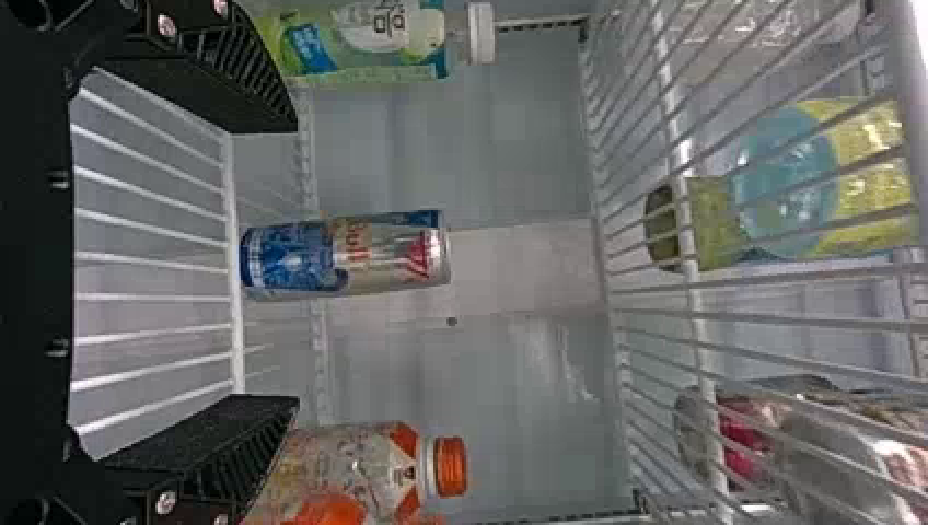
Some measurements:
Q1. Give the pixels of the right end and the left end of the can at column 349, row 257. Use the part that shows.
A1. column 448, row 248 and column 240, row 268

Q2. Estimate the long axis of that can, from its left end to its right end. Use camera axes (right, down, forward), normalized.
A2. [0.99, -0.10, -0.04]

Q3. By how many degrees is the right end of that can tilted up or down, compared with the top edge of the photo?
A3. Up by 6°.

